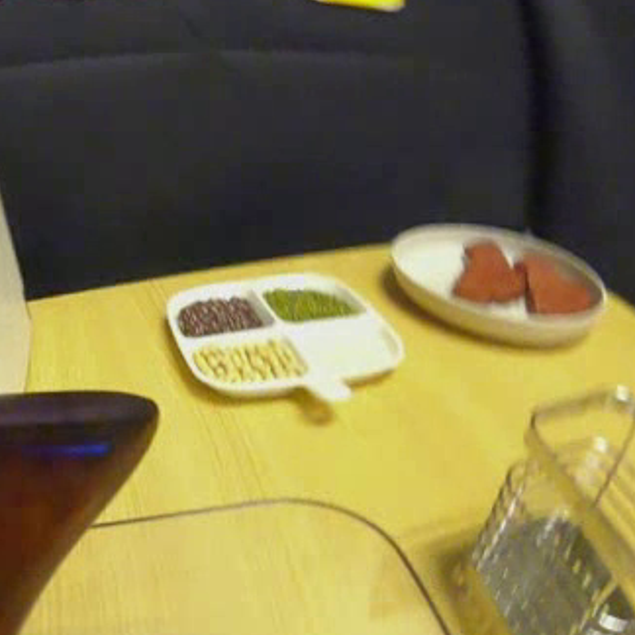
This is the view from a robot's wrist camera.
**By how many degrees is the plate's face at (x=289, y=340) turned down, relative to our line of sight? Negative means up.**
-56

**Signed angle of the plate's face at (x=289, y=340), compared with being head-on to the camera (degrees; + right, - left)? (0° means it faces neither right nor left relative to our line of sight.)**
6

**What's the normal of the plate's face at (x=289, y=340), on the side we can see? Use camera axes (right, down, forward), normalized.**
x=0.07, y=-0.85, z=-0.52

